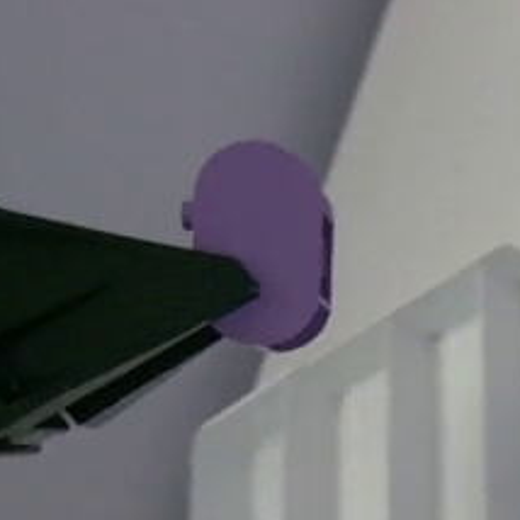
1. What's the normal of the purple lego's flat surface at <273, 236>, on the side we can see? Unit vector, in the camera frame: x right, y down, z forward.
x=-0.12, y=0.03, z=-0.99
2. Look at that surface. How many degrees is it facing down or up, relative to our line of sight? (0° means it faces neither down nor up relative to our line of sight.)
0°
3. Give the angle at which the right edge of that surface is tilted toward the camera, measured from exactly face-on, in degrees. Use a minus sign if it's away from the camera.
6
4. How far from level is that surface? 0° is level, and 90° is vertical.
61°
